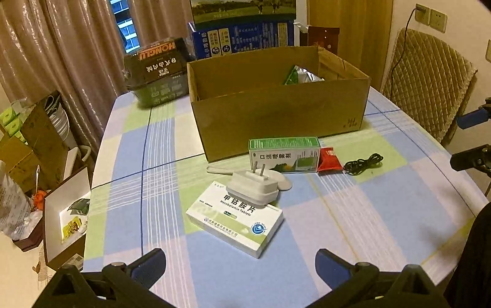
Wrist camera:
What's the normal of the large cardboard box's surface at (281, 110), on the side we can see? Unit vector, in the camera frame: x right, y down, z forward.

(0.24, 0.65, -0.72)

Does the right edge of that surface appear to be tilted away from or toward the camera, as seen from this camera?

away from the camera

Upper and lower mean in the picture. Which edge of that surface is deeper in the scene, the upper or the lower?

the lower edge

